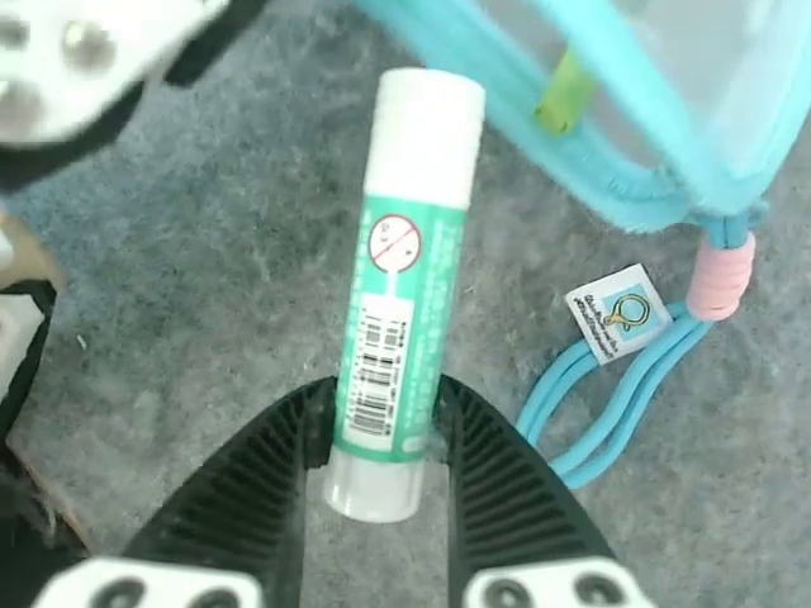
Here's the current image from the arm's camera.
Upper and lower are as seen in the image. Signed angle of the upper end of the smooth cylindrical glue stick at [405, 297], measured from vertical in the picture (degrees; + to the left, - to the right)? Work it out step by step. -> Ends: upper [438, 71]; lower [372, 522]
Result: -8
